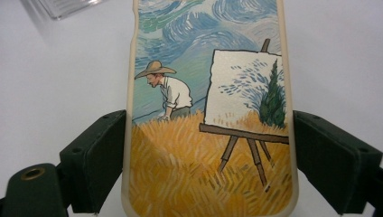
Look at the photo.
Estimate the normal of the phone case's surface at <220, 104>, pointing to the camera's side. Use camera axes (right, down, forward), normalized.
x=-0.04, y=-0.20, z=-0.98
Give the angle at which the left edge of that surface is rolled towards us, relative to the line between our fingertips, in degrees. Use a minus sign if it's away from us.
-3
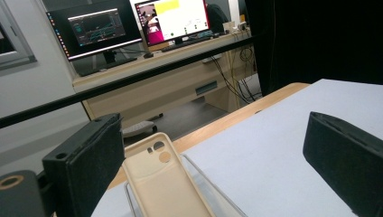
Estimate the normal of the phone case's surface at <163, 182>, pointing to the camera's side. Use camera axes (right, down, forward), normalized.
x=0.04, y=-0.60, z=-0.80
